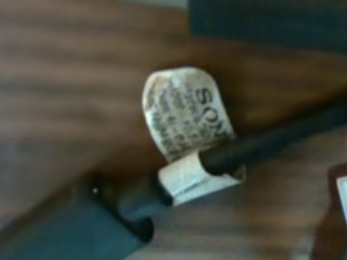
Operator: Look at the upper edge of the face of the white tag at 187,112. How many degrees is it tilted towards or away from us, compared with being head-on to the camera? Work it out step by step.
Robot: Normal (right, down, forward): (-0.21, 0.43, -0.88)
Result: Towards us by 24 degrees
